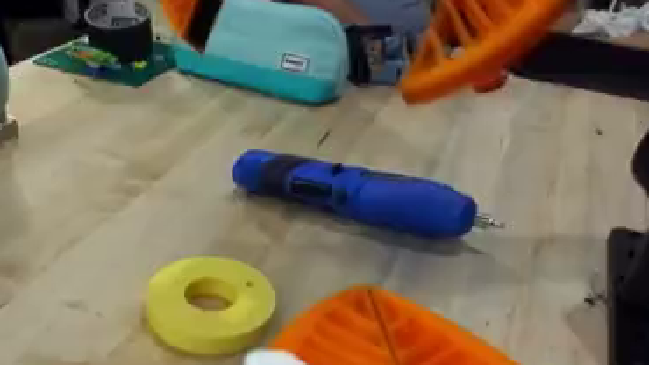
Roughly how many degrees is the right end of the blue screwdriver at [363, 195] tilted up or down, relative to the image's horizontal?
down by 13°
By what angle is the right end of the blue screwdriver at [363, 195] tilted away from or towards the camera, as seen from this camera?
towards by 10°
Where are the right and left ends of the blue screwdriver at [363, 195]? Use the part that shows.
[502, 227] and [234, 165]
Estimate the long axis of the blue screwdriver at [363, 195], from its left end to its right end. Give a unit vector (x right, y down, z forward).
x=0.95, y=0.23, z=-0.22
